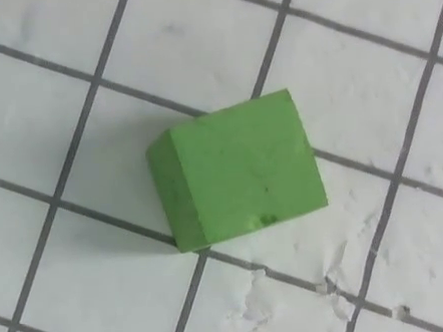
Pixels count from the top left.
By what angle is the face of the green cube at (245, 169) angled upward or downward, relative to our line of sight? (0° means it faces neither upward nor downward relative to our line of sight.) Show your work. Normal (right, down, forward): [0.26, -0.18, -0.95]
Result: up by 11 degrees
